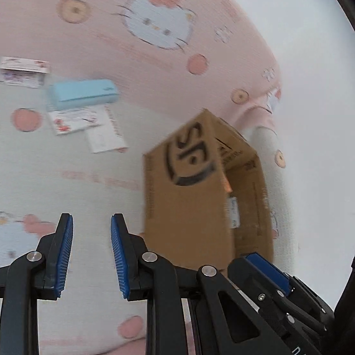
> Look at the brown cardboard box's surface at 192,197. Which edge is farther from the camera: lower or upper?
Upper.
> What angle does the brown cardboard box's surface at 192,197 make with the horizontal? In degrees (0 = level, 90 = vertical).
90°.
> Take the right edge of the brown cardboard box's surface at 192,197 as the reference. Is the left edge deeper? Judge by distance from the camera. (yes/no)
Yes.
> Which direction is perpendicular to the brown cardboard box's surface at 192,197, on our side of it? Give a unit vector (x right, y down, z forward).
x=-0.68, y=-0.23, z=-0.69
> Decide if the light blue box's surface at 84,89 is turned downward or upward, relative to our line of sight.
Up.
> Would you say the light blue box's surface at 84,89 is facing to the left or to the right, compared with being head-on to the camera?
Right.
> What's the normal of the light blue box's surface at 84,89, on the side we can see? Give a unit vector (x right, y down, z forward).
x=0.70, y=-0.30, z=-0.64
